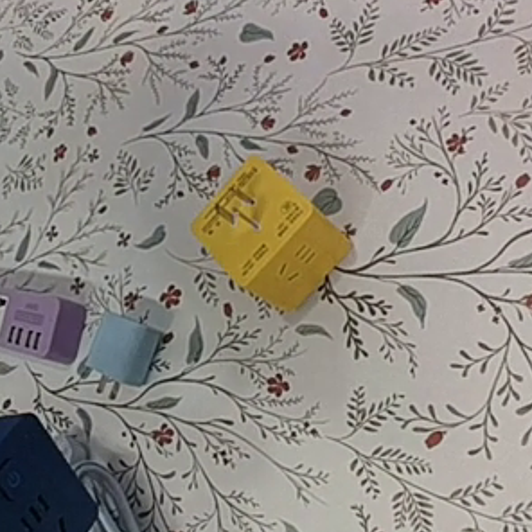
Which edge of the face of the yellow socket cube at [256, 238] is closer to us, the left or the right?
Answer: the right edge
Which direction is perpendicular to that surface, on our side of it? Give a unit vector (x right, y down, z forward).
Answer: [-0.47, -0.30, -0.83]
